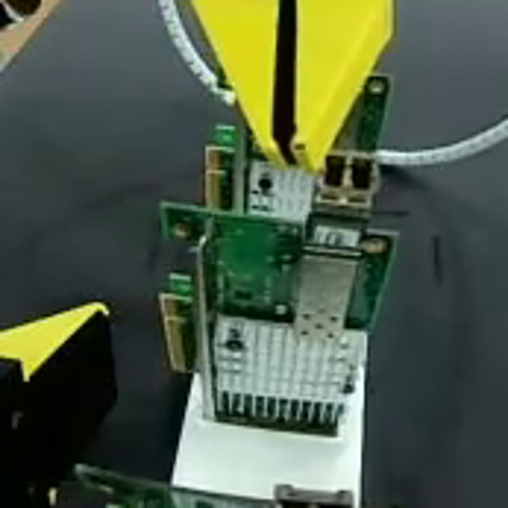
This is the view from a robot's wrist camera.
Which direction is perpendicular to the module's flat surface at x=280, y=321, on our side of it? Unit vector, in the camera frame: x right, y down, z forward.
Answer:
[-0.17, 0.71, -0.69]
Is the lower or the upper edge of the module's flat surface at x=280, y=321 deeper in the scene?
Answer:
the lower edge
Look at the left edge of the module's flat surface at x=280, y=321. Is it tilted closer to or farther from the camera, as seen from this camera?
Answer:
farther from the camera
